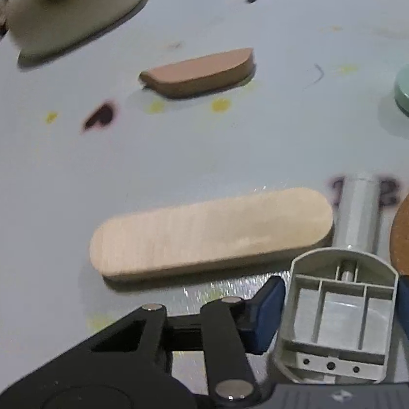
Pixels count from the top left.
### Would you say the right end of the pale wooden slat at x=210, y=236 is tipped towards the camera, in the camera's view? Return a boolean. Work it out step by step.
Ends: right x=333, y=215; left x=90, y=256
Axis, left to right (right, down, forward): x=0.96, y=-0.17, z=-0.23
Result: true

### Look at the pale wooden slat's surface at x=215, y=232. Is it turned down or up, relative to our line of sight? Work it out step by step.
Normal (right, down, forward): x=-0.28, y=-0.50, z=-0.82
Result: up

